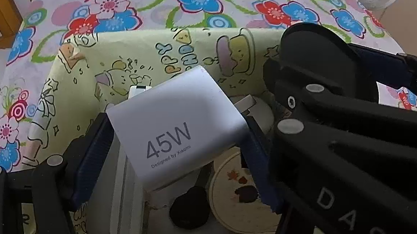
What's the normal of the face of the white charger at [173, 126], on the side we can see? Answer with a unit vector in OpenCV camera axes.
[0.13, -0.36, -0.92]
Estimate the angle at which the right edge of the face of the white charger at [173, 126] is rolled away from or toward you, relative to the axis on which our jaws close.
toward by 1 deg
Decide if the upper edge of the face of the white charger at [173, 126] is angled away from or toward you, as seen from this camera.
away
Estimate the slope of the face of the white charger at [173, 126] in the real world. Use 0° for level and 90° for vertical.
5 deg
